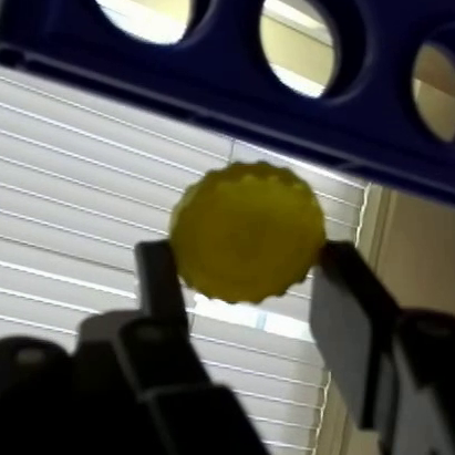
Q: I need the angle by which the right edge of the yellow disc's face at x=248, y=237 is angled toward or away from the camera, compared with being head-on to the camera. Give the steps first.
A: Normal (right, down, forward): [0.16, 0.19, -0.97]
Result: 11° away from the camera
